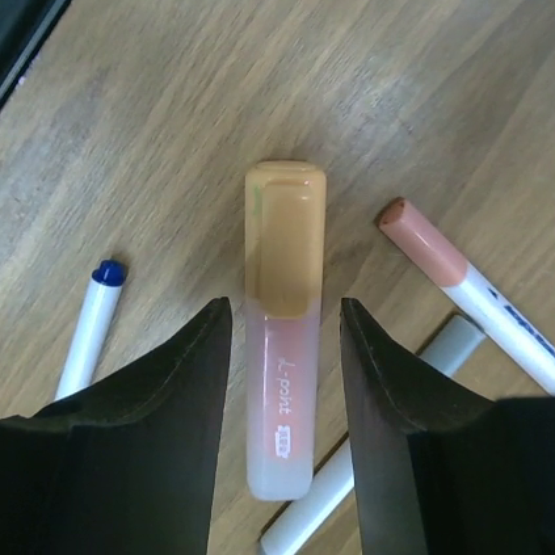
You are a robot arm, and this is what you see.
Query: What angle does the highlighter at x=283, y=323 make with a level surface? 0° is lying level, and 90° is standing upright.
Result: 2°.
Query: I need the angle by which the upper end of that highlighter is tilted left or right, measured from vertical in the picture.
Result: 2° right.
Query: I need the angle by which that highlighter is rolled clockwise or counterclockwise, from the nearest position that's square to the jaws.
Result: 3° clockwise.
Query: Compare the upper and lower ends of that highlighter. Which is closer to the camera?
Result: Upper.
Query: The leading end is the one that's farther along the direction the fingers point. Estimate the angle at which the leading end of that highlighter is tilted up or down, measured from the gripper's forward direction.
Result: 60° up.
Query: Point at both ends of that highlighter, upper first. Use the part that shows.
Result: x=287, y=161 and x=278, y=500
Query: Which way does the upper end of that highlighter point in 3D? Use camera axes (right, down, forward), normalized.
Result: (0.02, -0.92, -0.40)
